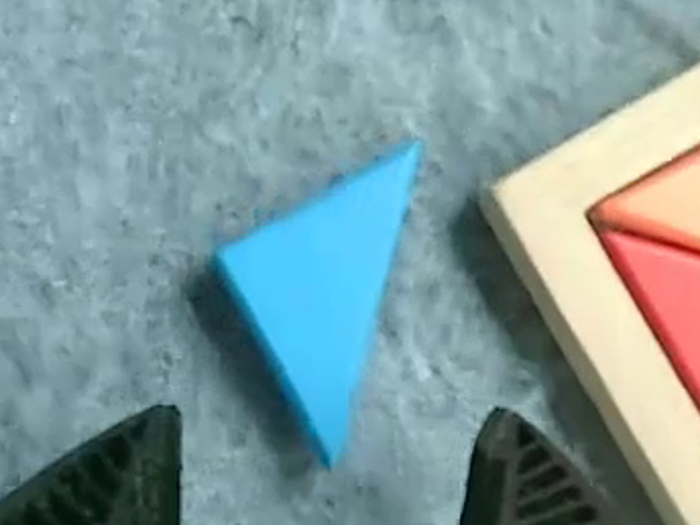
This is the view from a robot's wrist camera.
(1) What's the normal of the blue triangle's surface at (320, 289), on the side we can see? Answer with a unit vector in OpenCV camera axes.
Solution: (0.19, -0.06, -0.98)
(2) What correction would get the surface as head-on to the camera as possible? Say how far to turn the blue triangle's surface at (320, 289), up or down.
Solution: turn it down by 2 degrees
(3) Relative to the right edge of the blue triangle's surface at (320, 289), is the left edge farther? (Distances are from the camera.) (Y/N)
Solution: N
